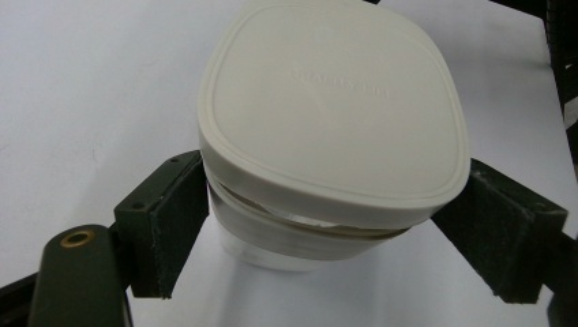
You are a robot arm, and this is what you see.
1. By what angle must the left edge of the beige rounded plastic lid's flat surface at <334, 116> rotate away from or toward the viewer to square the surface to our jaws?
turn it 9 degrees away from the viewer
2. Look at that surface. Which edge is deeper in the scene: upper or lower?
the upper edge
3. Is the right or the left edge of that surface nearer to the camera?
the left edge
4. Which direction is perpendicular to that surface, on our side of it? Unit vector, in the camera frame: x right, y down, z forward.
[0.16, -0.45, -0.88]
